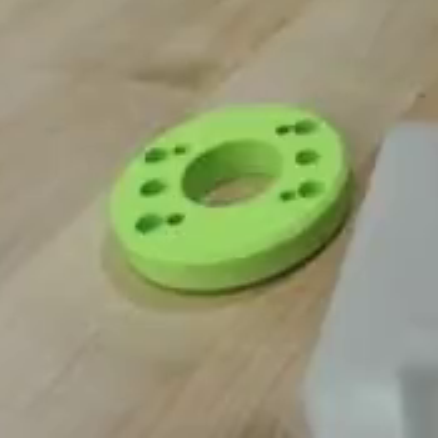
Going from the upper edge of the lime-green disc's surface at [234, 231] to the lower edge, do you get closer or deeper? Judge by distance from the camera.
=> closer
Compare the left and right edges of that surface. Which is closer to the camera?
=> right
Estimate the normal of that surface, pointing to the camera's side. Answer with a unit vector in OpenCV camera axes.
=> (-0.23, -0.69, -0.69)
